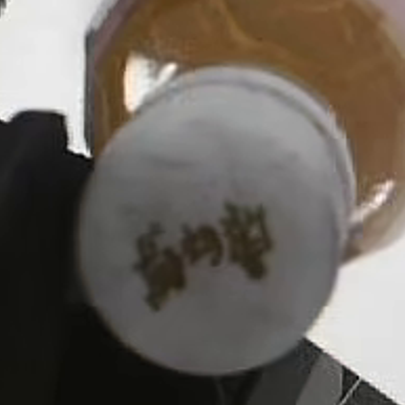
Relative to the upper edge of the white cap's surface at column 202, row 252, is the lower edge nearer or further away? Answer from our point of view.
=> further away
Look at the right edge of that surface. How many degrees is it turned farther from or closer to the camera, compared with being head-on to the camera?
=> closer to the camera by 9 deg
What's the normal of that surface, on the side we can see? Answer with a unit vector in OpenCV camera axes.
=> x=-0.14, y=0.36, z=-0.92
